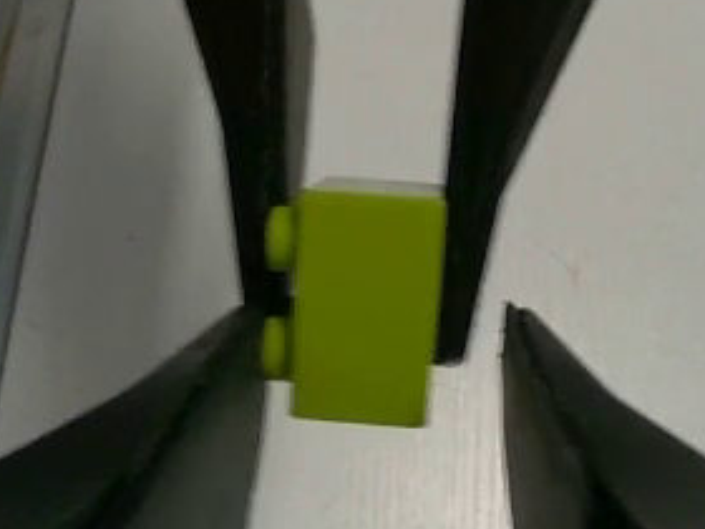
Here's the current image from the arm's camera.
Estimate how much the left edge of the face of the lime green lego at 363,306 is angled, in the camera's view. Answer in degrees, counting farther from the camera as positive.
4
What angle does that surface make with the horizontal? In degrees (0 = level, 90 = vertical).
32°.
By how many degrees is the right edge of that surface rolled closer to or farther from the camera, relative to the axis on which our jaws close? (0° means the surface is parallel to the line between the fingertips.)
0°.
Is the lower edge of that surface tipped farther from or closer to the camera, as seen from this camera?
Farther.
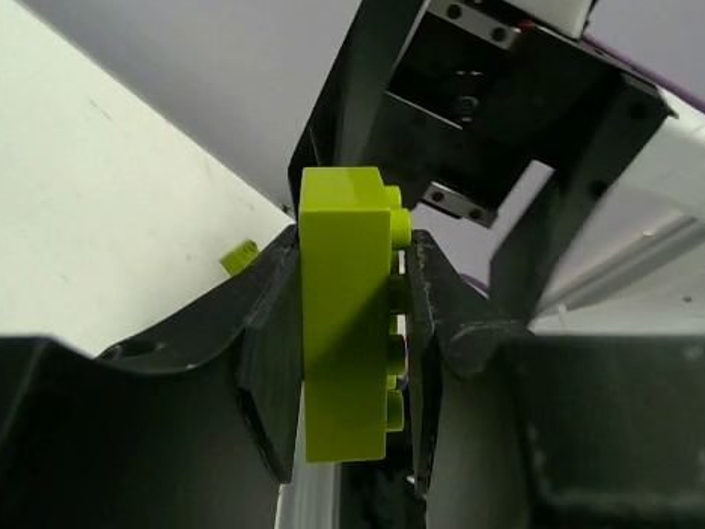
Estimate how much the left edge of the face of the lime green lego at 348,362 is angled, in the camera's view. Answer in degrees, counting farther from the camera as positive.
-4
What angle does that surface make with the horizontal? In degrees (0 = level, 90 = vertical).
76°.
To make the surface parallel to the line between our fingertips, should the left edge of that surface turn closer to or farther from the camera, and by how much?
Turn it farther from the camera by 6°.
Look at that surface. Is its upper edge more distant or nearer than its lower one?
Nearer.
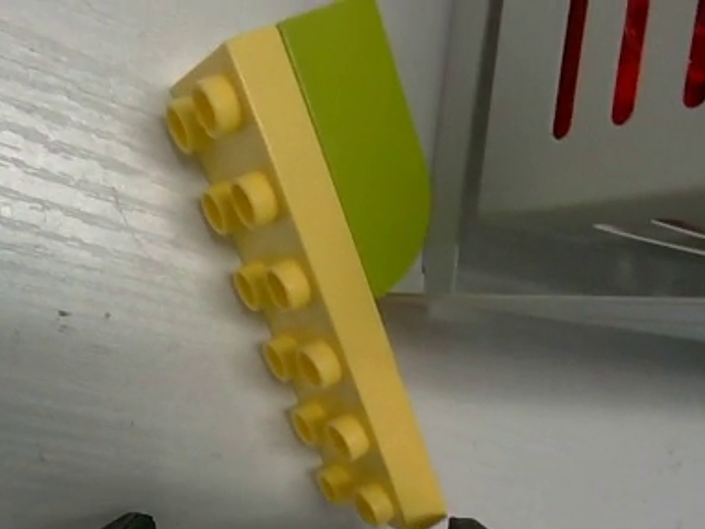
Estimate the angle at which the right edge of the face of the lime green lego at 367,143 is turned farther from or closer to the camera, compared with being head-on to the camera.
Farther by 31°.
